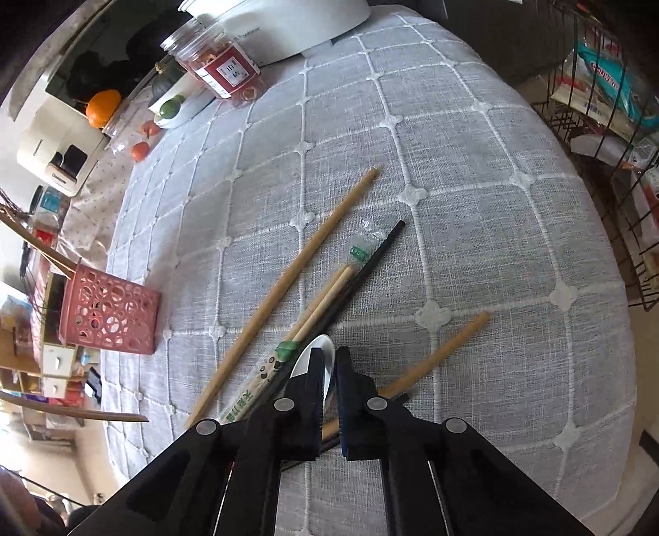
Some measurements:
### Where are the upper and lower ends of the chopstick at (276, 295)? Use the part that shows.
(375, 167) and (186, 428)

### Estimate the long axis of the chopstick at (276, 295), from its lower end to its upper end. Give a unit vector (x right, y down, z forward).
[0.61, -0.79, 0.01]

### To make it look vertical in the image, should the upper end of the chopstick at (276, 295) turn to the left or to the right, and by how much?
turn it 36° left

